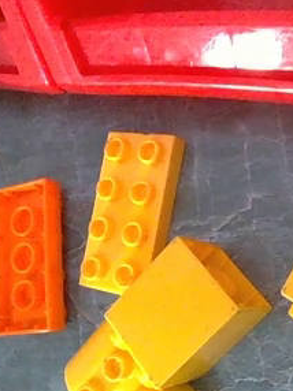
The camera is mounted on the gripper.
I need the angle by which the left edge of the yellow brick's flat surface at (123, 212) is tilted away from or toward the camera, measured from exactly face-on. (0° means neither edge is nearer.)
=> away by 33 degrees
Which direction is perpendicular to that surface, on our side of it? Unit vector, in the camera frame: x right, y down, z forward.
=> (-0.50, -0.19, -0.85)
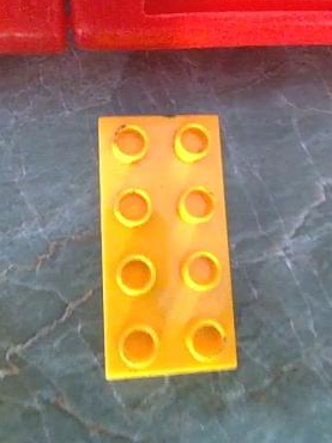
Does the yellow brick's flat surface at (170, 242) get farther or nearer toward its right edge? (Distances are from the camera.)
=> farther
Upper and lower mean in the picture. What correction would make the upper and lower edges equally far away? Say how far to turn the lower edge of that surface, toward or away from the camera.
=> turn it away from the camera by 2 degrees
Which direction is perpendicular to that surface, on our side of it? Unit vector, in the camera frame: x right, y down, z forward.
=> (0.16, -0.07, -0.99)
